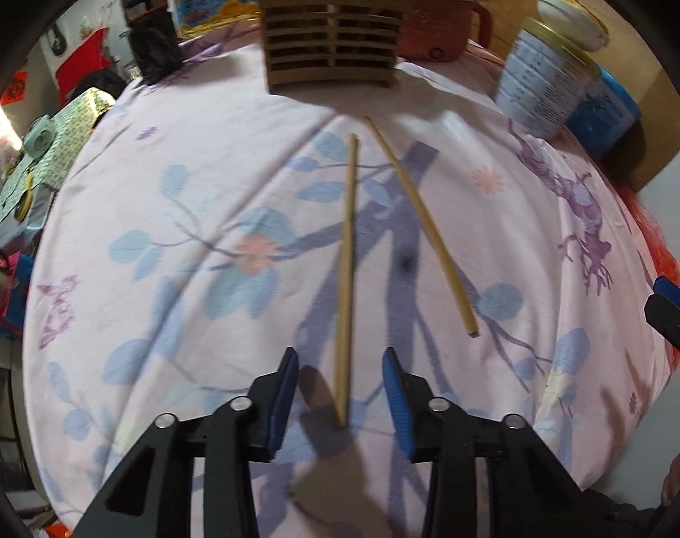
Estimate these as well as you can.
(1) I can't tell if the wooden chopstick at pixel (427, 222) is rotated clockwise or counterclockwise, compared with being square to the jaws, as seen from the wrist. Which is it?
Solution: counterclockwise
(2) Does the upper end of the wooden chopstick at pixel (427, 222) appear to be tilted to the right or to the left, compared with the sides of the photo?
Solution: to the left
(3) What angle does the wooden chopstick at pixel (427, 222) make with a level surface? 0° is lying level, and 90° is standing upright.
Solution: 0°
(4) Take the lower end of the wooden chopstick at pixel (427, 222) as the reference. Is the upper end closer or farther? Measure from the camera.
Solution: farther
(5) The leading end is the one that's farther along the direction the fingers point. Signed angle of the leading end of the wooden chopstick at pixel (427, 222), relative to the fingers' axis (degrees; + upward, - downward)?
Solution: 57
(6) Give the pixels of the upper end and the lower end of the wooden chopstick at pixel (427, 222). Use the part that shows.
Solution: (365, 116) and (475, 336)
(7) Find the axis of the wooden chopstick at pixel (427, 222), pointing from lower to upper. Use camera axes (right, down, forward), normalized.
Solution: [-0.29, -0.89, 0.36]
